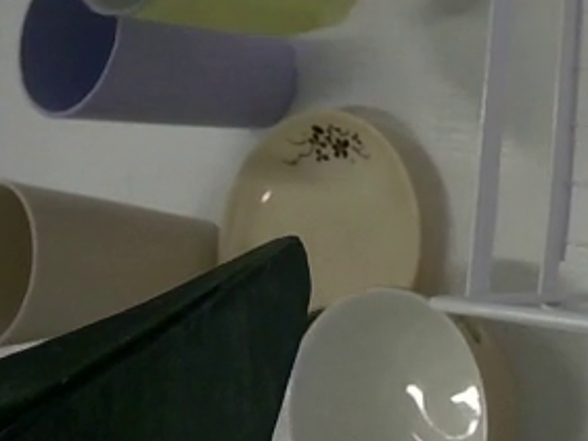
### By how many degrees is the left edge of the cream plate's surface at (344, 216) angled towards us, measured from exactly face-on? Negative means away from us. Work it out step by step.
Normal (right, down, forward): x=-0.71, y=-0.04, z=-0.70
Result: -42

